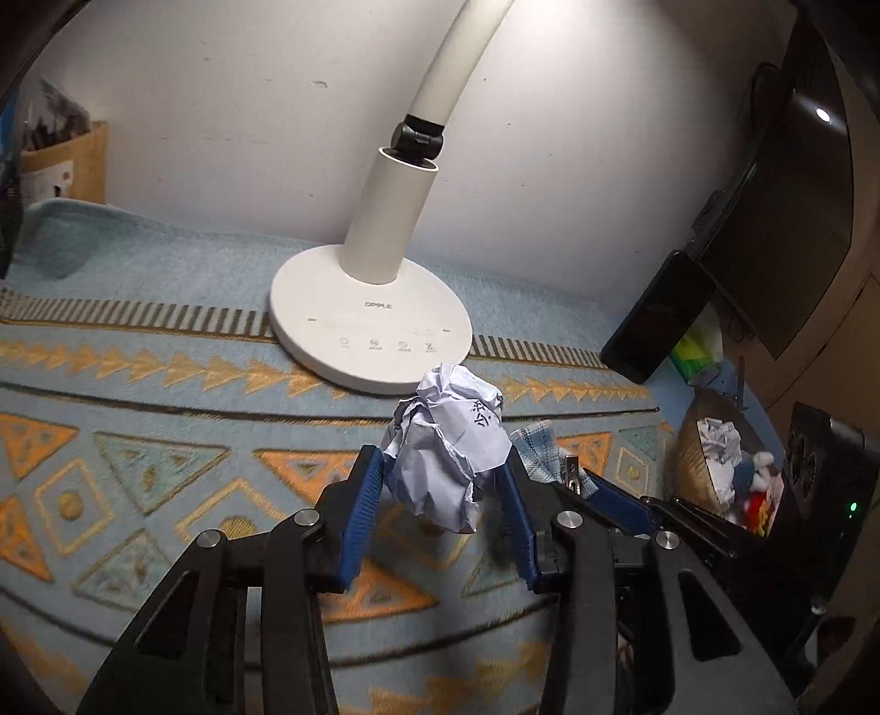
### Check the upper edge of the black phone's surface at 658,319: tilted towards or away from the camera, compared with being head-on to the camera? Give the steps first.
Normal (right, down, forward): x=-0.18, y=0.54, z=-0.82
Result: towards

